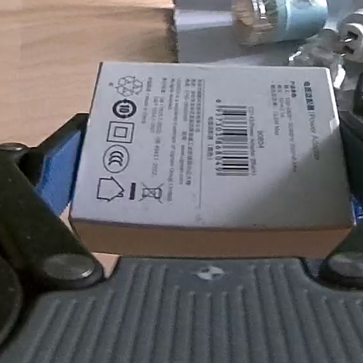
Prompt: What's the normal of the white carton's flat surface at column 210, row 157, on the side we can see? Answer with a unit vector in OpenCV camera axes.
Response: (-0.07, -0.50, -0.87)

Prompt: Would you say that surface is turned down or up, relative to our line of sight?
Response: Up.

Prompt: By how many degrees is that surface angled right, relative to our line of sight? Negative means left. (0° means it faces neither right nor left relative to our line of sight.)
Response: -1

